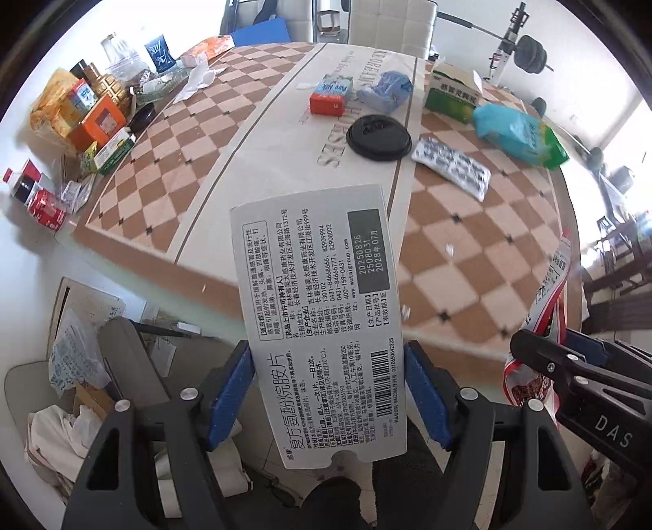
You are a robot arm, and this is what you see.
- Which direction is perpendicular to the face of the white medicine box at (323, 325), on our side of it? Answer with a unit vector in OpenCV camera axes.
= x=0.01, y=0.01, z=-1.00
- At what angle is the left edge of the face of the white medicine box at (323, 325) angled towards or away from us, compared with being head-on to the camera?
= 0°
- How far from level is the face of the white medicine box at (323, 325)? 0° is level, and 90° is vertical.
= 20°
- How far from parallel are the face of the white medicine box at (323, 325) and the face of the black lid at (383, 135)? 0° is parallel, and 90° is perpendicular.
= 17°
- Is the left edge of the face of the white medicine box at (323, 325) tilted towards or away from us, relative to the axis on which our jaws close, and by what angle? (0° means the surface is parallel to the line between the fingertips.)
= 0°
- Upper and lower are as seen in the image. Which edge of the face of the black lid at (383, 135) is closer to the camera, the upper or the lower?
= lower
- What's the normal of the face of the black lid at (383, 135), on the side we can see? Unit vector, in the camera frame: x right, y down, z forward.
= x=-0.04, y=-0.28, z=-0.96
